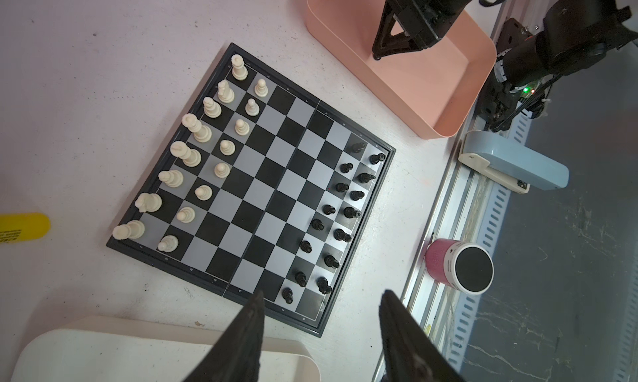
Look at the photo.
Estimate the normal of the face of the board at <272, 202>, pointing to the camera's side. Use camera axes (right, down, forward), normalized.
[0.24, -0.04, -0.97]
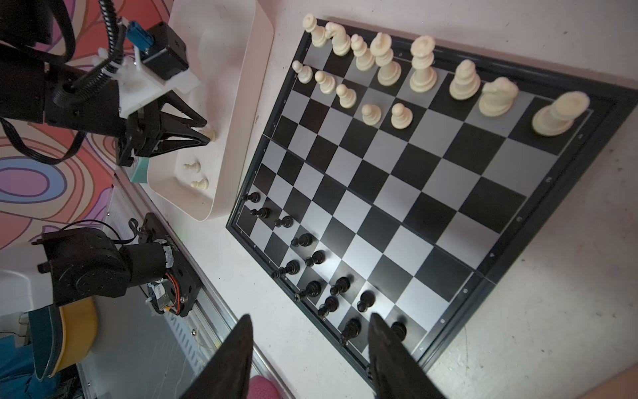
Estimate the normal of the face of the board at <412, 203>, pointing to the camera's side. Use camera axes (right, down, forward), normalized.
[-0.49, -0.04, -0.87]
